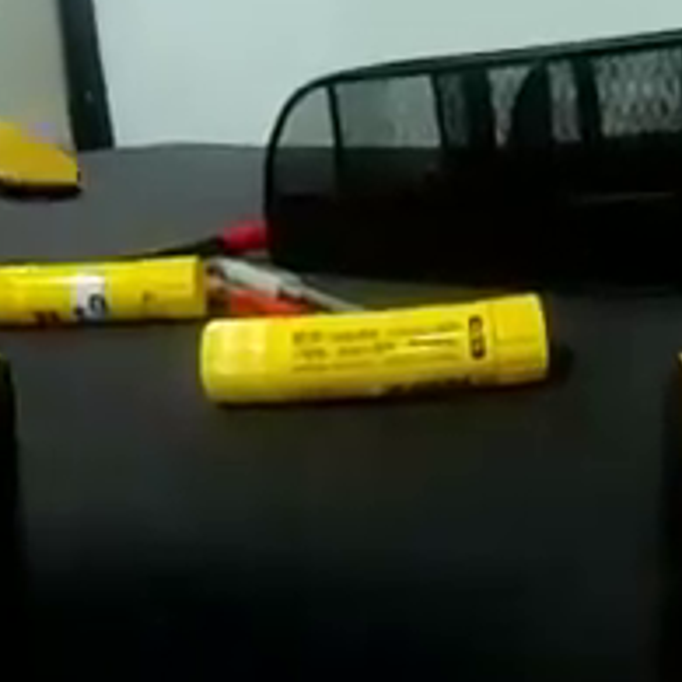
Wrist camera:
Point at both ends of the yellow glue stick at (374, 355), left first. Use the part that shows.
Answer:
(200, 362) and (547, 335)
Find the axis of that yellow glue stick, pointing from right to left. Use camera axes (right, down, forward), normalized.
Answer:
(-0.99, 0.07, 0.15)
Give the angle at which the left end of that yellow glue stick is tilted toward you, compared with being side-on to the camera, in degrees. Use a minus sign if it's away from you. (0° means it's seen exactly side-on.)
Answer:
-7
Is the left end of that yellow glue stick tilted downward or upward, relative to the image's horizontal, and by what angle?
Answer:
down by 4°
